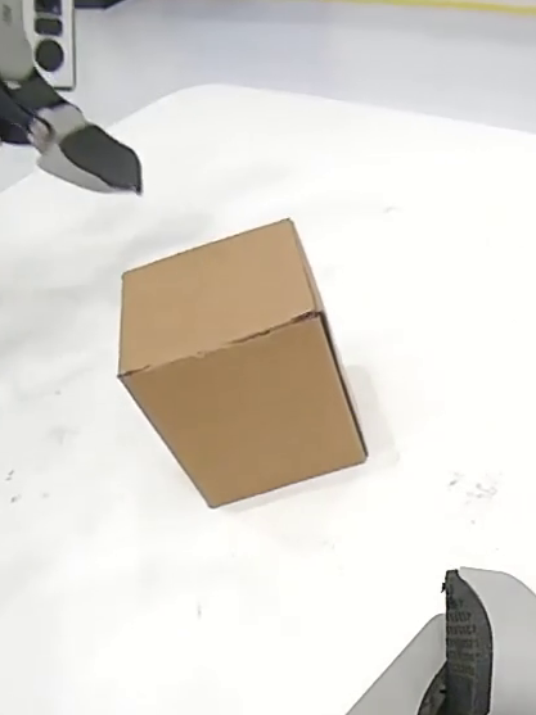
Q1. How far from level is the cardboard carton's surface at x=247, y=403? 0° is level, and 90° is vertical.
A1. 90°.

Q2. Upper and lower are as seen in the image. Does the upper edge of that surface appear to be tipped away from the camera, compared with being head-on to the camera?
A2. No.

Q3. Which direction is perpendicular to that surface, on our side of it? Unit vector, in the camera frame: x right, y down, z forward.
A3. [0.06, 0.56, -0.83]

